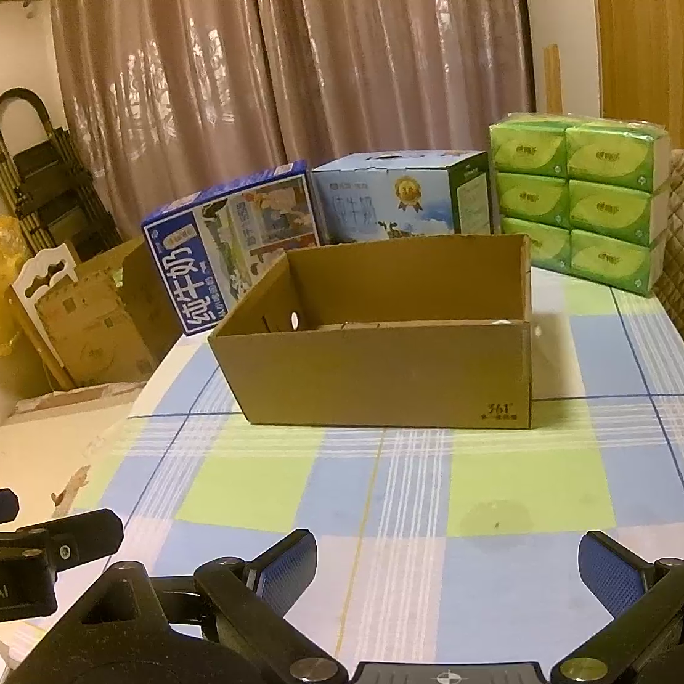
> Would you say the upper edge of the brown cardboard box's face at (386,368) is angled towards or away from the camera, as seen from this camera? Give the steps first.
Normal (right, down, forward): [-0.30, 0.59, -0.75]
Result: Towards.
